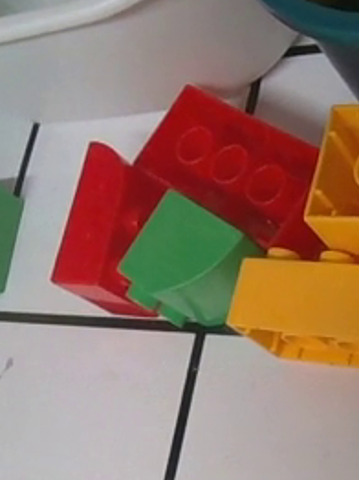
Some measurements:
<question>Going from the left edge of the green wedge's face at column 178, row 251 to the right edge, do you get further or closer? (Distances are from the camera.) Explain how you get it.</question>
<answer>Normal (right, down, forward): x=-0.55, y=-0.36, z=-0.76
Result: Closer</answer>
